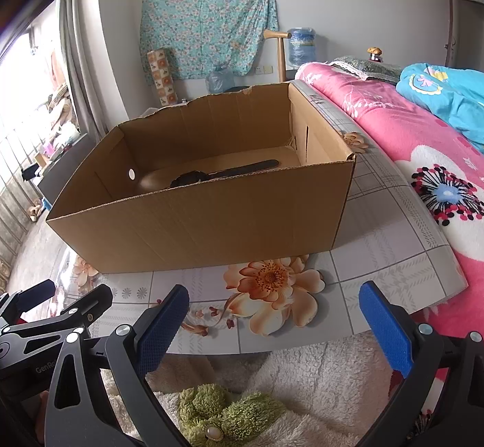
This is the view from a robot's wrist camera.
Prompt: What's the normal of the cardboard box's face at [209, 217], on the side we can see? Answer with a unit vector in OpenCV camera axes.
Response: x=0.03, y=0.79, z=-0.61

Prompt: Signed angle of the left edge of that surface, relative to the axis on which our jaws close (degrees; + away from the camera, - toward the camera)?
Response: -7

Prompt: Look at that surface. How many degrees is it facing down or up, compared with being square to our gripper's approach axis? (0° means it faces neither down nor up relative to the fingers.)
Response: 39° down

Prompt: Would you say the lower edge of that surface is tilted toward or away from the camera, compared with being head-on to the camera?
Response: away

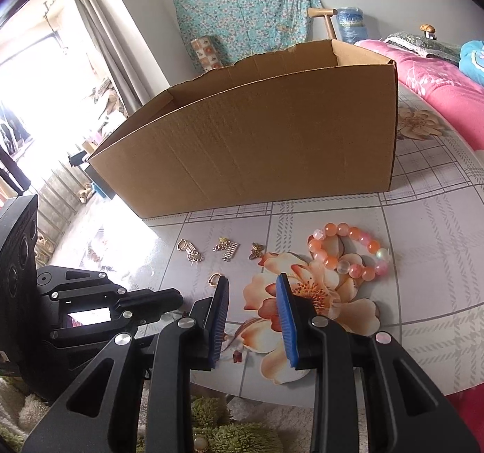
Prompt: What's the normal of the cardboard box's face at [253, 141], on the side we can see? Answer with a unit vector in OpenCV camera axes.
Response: x=-0.17, y=0.83, z=-0.54

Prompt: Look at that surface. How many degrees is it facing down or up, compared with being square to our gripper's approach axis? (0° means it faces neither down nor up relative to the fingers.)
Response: 43° down

